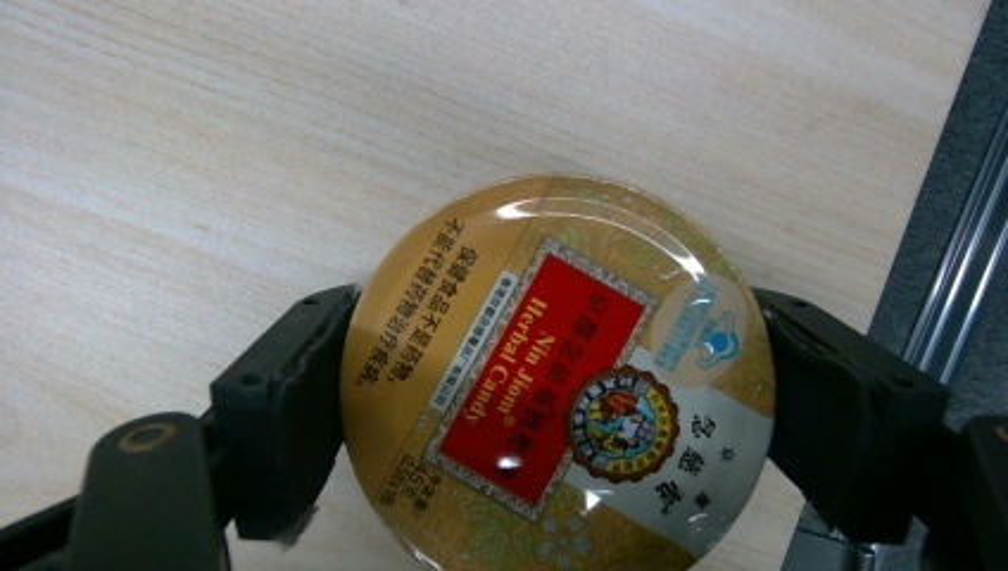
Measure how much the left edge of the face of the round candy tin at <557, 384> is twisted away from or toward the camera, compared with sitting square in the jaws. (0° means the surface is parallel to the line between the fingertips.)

1 degree toward the camera

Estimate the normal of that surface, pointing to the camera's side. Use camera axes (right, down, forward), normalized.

(0.03, -0.01, -1.00)

